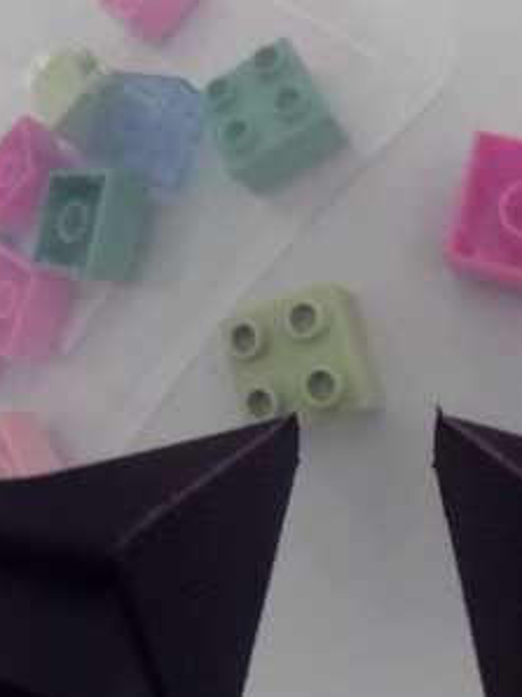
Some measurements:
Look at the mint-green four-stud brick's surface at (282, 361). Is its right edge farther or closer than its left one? Closer
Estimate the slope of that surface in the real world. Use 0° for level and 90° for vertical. 4°
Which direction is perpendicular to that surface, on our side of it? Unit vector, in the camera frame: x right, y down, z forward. [-0.41, -0.02, -0.91]
